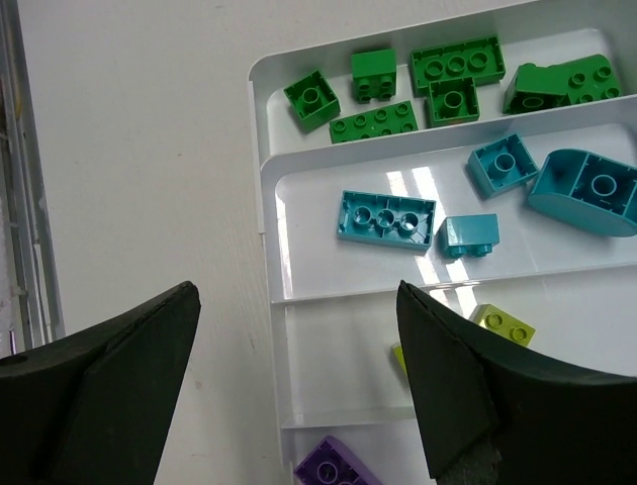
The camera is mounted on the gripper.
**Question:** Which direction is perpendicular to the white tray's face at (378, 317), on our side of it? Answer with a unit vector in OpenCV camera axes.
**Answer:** [-0.17, -0.18, -0.97]

